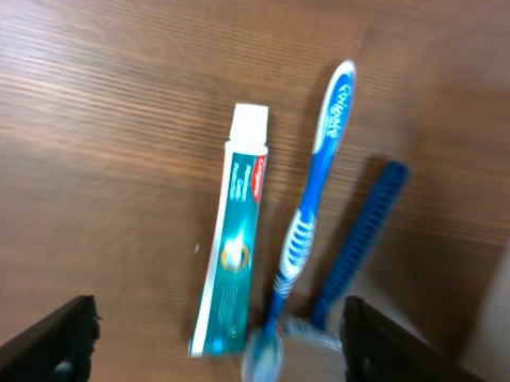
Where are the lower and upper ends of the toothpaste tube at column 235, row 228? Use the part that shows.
column 218, row 360 and column 250, row 104

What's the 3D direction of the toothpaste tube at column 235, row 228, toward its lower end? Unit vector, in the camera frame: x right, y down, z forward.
[-0.13, 0.97, 0.22]

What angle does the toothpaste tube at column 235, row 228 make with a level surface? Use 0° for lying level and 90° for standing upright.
1 degree.

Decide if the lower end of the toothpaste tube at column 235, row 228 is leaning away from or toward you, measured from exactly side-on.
Away.

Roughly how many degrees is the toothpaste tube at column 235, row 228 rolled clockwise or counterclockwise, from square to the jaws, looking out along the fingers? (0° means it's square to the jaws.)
6 degrees CW.

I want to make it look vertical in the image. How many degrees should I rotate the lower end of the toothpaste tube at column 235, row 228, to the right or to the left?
Turn it 7 degrees right.

